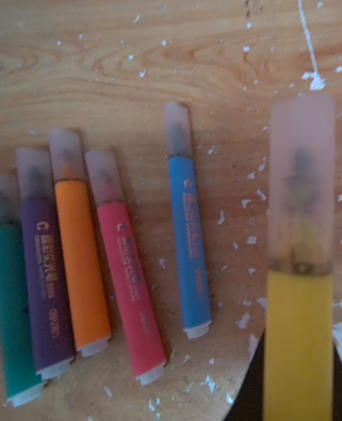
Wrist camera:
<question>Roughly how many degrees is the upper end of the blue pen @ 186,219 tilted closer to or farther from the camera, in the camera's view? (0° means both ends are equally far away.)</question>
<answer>farther by 15°</answer>
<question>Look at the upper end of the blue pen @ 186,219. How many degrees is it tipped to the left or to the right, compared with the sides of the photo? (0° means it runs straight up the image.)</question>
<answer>left by 6°</answer>
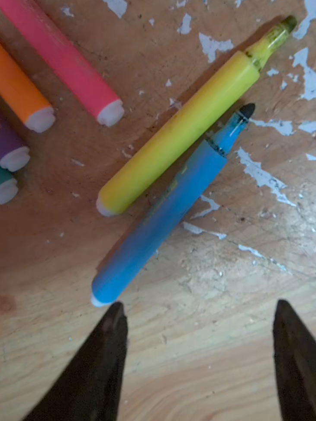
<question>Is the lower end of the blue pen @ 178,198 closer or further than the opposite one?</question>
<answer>further</answer>
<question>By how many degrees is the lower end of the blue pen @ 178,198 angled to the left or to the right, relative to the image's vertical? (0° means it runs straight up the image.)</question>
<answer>left by 38°</answer>
